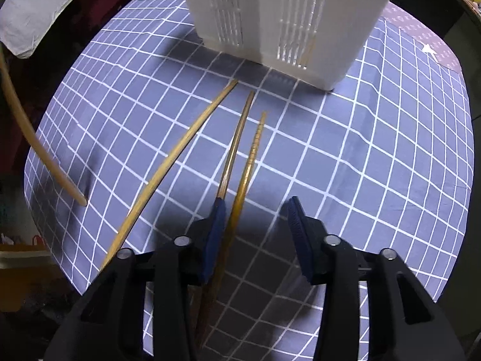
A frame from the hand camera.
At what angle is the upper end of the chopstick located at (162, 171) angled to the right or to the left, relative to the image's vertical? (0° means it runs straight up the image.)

Right by 35°

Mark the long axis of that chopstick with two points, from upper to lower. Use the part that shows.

(236, 79) and (102, 271)

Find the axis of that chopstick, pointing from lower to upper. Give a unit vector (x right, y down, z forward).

x=0.59, y=-0.80, z=0.02

